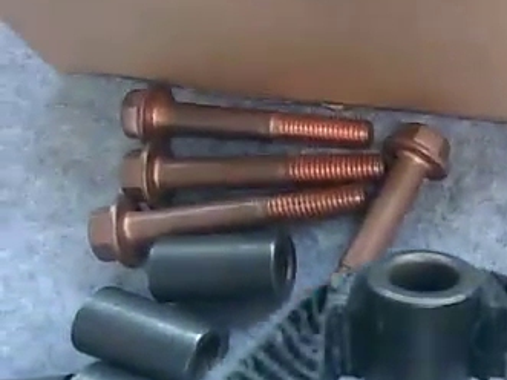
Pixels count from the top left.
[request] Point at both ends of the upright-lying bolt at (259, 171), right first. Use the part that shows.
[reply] (383, 167) and (120, 174)
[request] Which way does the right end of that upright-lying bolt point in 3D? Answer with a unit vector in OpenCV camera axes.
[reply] (0.96, -0.02, -0.29)
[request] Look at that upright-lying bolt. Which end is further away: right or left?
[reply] Left
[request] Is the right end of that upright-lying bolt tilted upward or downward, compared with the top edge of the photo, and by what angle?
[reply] 1 degree up
